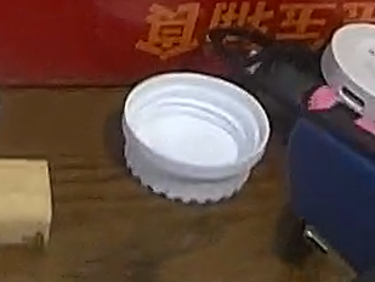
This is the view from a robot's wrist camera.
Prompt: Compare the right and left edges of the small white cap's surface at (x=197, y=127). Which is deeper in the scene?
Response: The right edge.

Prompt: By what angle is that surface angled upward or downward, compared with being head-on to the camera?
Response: 49 degrees upward.

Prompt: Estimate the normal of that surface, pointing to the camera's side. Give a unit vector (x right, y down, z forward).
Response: [0.20, -0.72, -0.66]

